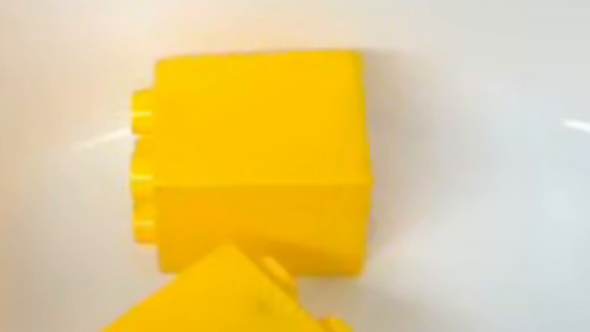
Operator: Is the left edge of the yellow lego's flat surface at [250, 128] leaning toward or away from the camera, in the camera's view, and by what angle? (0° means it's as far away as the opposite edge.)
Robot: 2 deg away from the camera
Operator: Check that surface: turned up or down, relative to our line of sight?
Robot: up
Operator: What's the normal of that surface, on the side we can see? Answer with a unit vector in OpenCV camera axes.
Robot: [0.00, -0.55, -0.84]
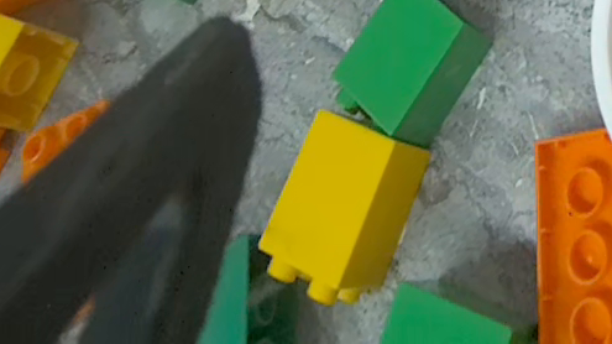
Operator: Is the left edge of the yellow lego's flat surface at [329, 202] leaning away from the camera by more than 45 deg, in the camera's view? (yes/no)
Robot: no
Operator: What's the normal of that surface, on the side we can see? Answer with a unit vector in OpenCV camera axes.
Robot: [-0.48, -0.12, -0.87]
